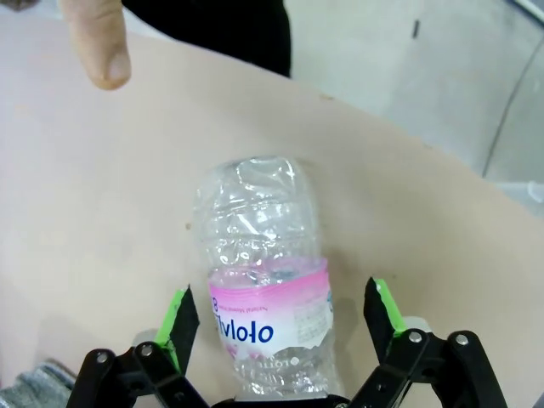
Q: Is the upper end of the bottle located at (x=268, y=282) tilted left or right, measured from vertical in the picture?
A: Left
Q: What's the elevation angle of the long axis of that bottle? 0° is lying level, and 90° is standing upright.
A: 8 degrees
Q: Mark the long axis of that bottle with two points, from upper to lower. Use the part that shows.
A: (x=247, y=158) and (x=289, y=404)
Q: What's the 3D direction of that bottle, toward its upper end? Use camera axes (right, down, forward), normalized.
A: x=-0.17, y=-0.98, z=0.12
